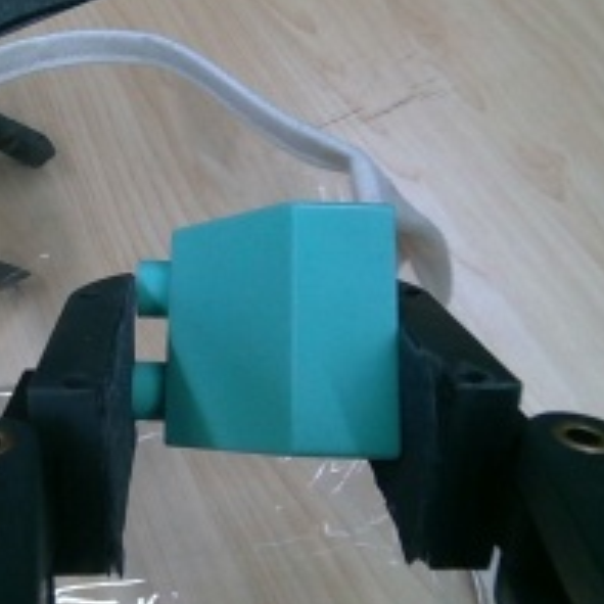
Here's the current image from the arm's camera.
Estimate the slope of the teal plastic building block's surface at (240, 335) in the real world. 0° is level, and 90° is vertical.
40 degrees.
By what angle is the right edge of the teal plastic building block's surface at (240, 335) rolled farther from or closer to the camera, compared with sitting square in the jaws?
Closer to the camera by 43 degrees.
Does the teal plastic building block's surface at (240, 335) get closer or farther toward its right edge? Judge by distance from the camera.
Closer.
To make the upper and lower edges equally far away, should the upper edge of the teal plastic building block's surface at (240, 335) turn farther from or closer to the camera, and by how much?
Turn it closer to the camera by 5 degrees.
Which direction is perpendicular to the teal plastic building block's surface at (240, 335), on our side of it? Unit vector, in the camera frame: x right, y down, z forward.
[-0.54, -0.11, -0.83]
